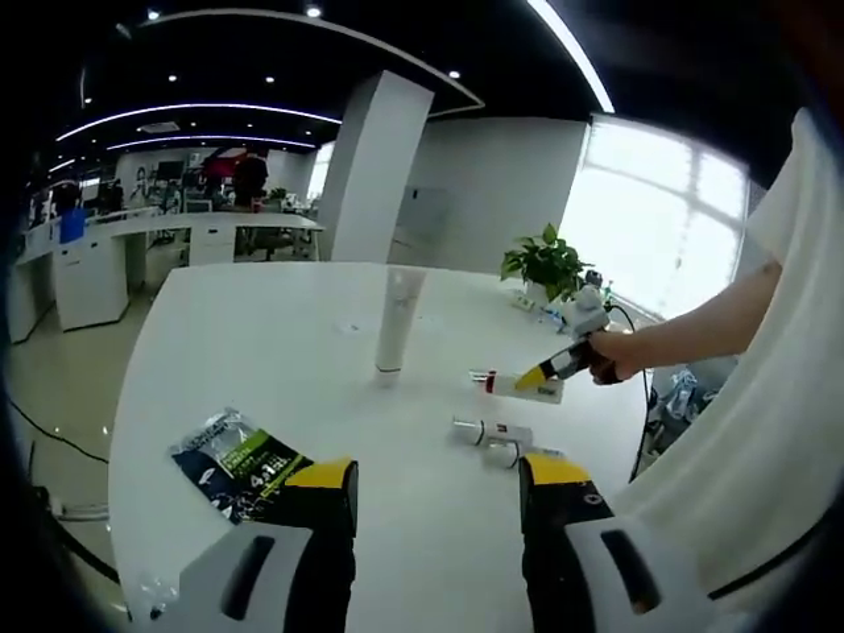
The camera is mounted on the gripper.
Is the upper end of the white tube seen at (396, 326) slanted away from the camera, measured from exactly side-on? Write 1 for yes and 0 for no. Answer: 0
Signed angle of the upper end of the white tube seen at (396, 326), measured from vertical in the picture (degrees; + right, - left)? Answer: 13
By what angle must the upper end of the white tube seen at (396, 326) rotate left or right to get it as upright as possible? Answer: turn it left by 1°
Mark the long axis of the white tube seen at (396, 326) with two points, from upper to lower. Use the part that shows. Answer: (410, 268) and (383, 384)
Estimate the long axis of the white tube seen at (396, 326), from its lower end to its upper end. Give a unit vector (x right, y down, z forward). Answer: x=0.24, y=-0.92, z=-0.32
